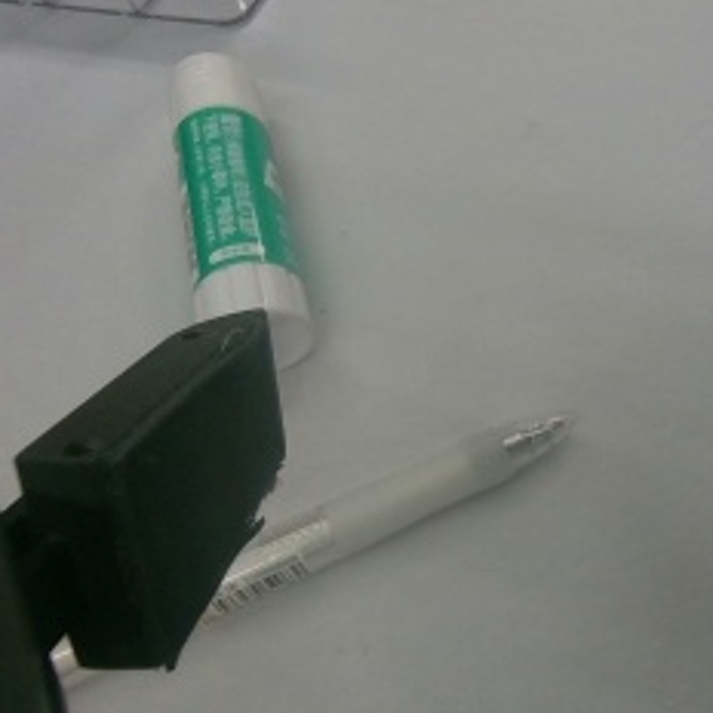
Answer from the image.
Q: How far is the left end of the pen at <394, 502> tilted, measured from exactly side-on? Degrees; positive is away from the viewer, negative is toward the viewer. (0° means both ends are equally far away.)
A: 8
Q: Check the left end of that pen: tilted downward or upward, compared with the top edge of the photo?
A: Downward.
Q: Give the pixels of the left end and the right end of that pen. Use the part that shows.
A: <191, 598> and <570, 419>
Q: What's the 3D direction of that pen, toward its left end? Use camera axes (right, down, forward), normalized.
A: [-0.91, 0.41, 0.09]
